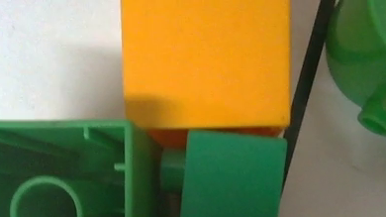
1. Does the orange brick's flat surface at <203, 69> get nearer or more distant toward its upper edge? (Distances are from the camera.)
more distant
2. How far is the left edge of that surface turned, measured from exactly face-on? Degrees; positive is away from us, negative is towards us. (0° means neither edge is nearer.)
6
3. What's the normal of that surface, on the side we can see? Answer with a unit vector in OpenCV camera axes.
[-0.12, -0.23, -0.97]
